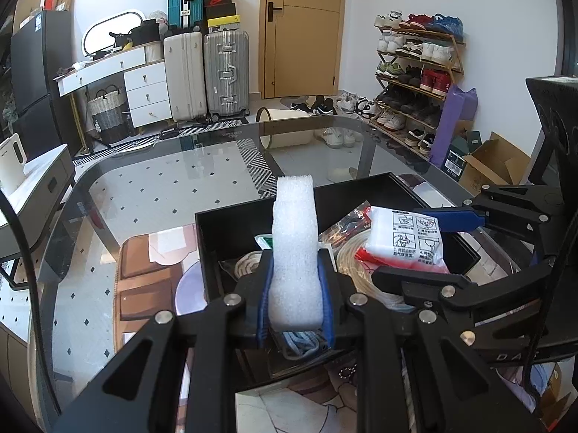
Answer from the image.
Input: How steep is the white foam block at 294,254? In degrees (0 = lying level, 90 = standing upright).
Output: 16°
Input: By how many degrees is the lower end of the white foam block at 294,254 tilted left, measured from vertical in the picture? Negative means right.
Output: 0
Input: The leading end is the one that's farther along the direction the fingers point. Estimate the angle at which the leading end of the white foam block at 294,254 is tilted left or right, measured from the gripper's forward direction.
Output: 0°
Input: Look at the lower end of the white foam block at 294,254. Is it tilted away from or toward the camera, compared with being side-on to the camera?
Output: toward the camera
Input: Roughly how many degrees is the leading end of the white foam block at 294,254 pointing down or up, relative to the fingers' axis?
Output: up by 37°
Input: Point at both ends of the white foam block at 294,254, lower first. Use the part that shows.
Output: 295,331 and 294,175
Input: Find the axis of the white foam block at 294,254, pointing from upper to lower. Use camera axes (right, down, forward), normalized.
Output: (-0.01, 0.84, -0.54)
